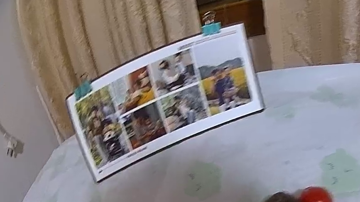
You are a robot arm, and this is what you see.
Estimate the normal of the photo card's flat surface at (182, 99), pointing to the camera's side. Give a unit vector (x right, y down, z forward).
[-0.06, 0.03, -1.00]
